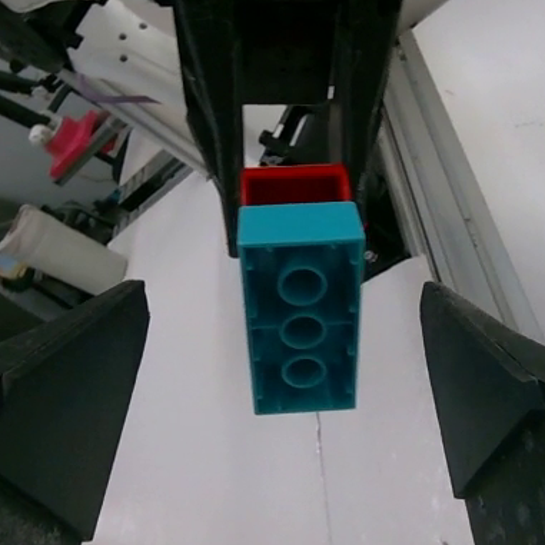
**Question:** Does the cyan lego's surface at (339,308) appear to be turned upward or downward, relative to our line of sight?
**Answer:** Downward.

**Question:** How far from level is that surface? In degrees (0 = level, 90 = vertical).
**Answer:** 73 degrees.

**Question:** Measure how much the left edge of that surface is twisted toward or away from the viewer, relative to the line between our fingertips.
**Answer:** Toward the viewer by 1 degree.

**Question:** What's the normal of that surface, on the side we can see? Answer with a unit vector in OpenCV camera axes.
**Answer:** x=-0.05, y=0.54, z=-0.84

